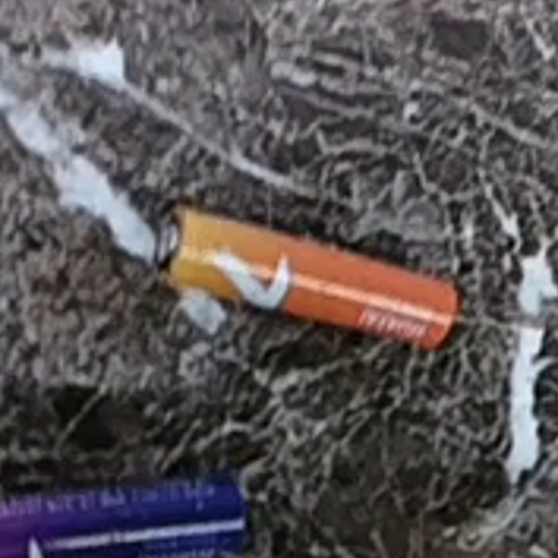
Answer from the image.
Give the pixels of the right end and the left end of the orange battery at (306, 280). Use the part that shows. (453, 320) and (157, 243)
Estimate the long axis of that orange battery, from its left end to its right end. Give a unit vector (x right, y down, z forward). (0.90, 0.24, 0.37)
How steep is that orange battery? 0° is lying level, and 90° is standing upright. 1°.
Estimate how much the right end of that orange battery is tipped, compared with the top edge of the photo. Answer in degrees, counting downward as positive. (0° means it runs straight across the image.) 14
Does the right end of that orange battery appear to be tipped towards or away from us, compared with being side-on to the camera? Away.
